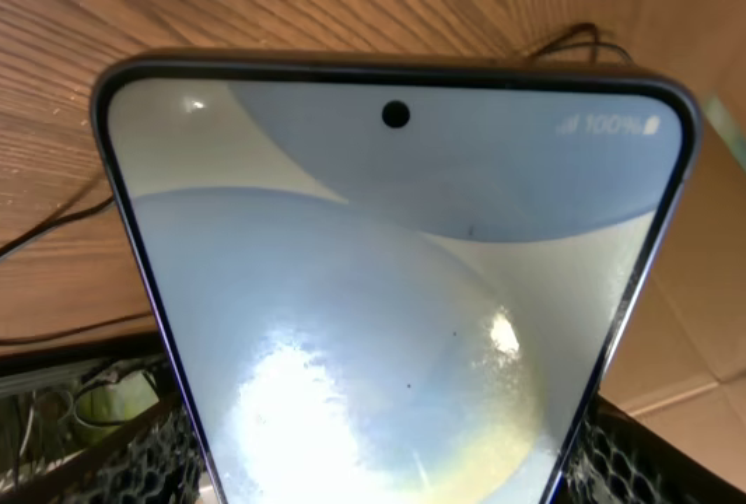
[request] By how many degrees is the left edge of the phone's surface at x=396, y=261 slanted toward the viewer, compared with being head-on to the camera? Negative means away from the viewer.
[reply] -1
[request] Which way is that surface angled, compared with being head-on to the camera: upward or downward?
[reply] down
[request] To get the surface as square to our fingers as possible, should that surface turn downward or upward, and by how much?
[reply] turn it 4° up
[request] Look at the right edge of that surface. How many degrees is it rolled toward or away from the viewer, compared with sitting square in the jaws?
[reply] 1° toward
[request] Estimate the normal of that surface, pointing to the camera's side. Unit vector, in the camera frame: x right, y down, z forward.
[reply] (-0.05, 0.50, -0.86)
